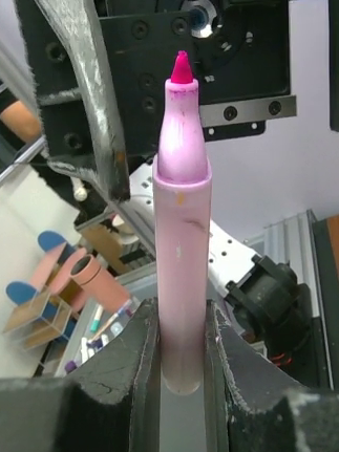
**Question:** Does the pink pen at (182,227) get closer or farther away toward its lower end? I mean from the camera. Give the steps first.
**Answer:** Ends: lower (184,393); upper (180,51)
Axis, upper to lower (right, down, forward): x=0.03, y=0.89, z=0.45
Result: farther away

